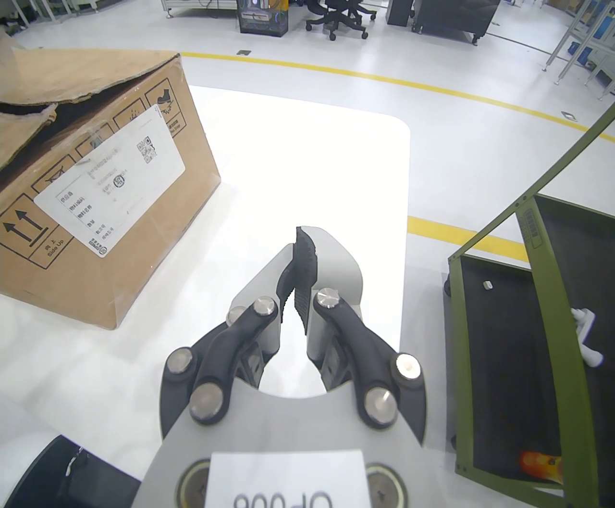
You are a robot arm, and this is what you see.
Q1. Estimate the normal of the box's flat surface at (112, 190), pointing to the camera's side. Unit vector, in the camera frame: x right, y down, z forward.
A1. [0.94, 0.31, -0.12]

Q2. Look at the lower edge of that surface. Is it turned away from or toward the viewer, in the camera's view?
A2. away

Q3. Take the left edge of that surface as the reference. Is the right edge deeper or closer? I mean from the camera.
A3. deeper

